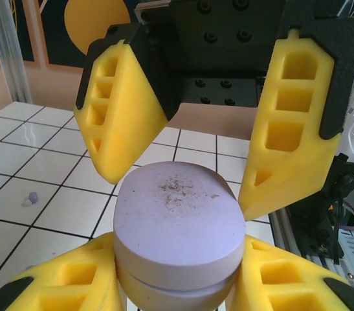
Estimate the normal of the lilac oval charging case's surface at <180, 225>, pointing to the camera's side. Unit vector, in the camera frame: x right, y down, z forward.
x=0.05, y=-0.84, z=-0.53
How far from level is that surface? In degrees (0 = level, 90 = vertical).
5 degrees
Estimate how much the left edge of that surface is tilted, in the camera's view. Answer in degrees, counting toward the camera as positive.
4
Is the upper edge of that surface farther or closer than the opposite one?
Farther
